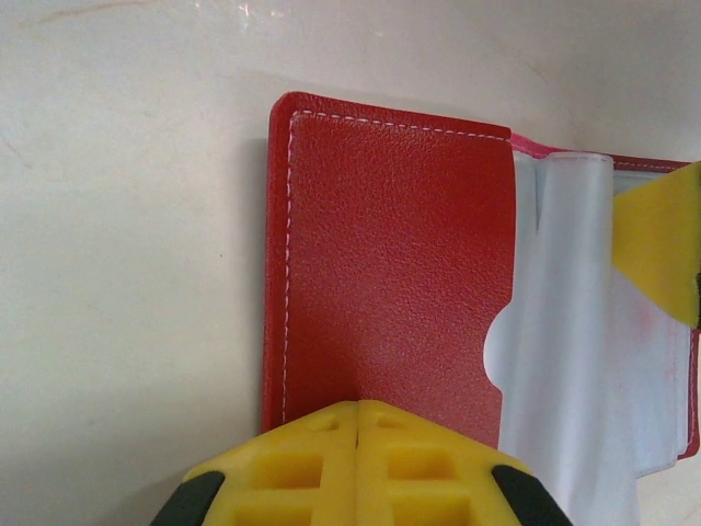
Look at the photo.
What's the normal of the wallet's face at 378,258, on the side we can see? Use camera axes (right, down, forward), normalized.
[0.39, 0.08, -0.92]
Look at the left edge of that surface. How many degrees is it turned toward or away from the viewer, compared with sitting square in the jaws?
toward the viewer by 24°
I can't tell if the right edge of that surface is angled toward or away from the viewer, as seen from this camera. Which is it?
away from the viewer
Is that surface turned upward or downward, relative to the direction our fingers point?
upward
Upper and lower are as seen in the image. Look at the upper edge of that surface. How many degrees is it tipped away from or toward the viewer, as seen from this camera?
toward the viewer by 5°
